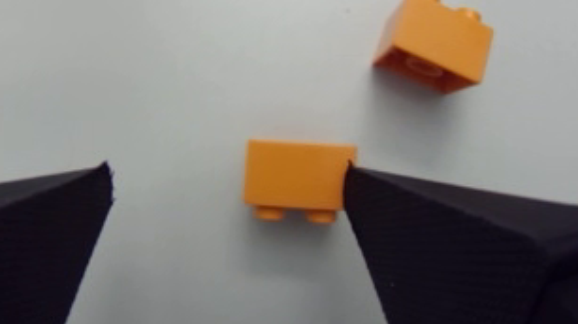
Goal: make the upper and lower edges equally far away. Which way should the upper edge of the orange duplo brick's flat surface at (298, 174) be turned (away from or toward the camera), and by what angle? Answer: turn it away from the camera by 6 deg
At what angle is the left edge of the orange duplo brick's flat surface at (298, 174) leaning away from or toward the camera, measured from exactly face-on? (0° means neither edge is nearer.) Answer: toward by 3 deg
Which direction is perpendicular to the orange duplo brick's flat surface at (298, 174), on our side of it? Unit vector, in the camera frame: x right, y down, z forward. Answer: (0.02, 0.08, -1.00)
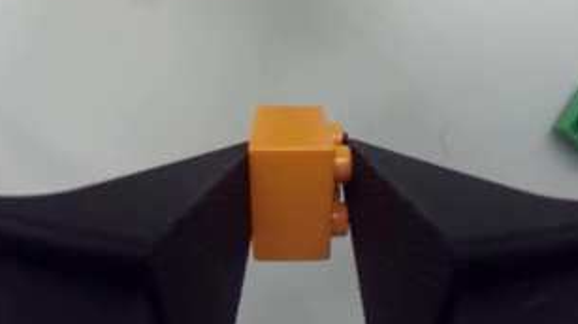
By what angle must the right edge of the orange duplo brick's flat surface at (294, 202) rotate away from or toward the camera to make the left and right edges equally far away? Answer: turn it away from the camera by 1 deg
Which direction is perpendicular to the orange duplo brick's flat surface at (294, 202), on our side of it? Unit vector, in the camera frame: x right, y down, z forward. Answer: (-0.03, 0.42, -0.91)
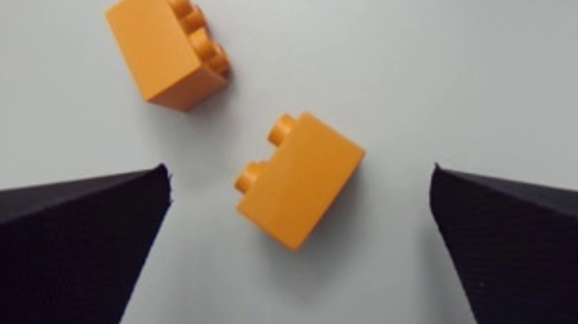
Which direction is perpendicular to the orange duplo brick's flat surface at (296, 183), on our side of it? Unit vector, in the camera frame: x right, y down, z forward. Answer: (-0.02, 0.03, -1.00)
